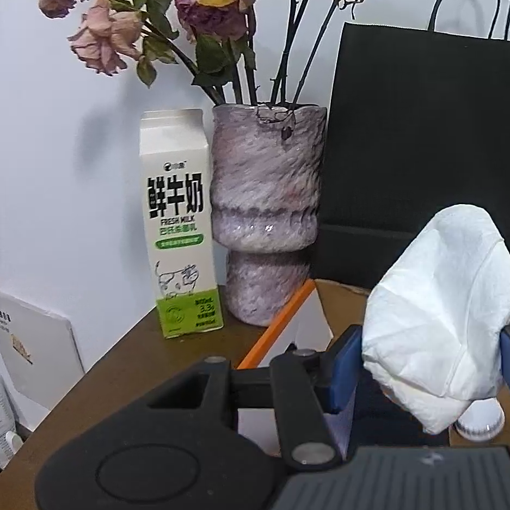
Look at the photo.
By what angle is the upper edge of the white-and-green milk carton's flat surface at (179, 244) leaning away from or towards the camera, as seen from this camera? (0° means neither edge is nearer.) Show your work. Normal (right, down, forward): [0.28, 0.32, -0.90]
Result: towards the camera by 18°
